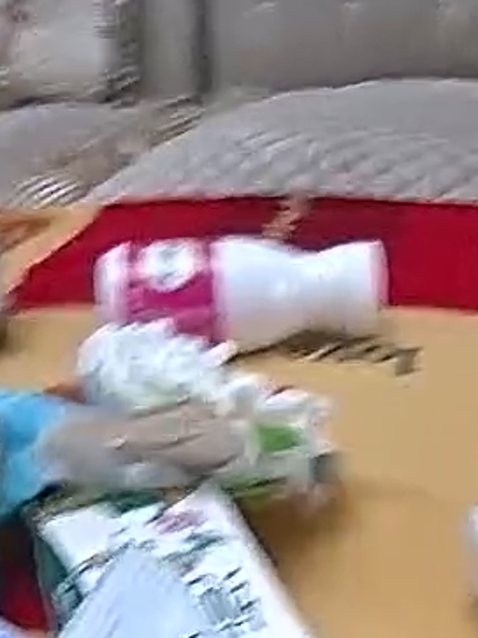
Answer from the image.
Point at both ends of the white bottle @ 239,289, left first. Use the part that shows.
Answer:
96,281 and 383,303
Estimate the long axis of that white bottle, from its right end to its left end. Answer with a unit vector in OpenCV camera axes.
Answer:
x=-0.99, y=-0.08, z=-0.12
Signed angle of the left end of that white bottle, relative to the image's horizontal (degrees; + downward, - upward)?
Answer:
-4
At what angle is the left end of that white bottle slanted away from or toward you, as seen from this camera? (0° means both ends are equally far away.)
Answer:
Toward by 7 deg.
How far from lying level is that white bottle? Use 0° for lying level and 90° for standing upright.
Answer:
13 deg.
